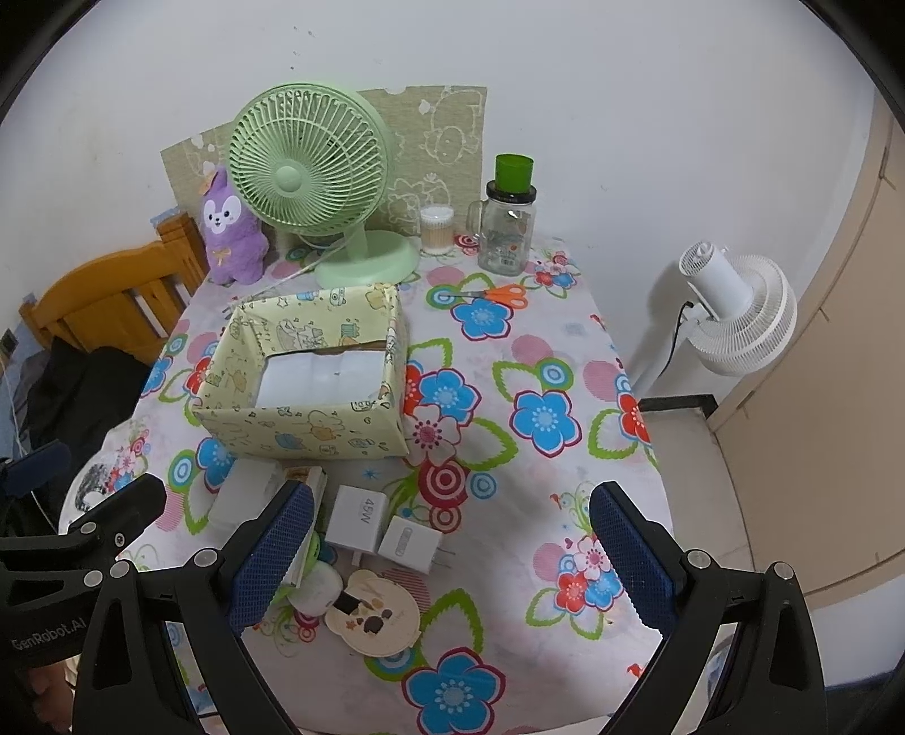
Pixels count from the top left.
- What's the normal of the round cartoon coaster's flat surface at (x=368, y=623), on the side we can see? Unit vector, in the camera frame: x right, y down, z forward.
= x=0.02, y=-0.65, z=-0.76
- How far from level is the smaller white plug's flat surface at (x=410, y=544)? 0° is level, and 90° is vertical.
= 1 degree
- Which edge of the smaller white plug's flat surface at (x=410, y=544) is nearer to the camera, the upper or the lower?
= Lower
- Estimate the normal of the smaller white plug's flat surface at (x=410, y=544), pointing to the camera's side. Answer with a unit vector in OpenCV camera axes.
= x=-0.01, y=-0.65, z=-0.76
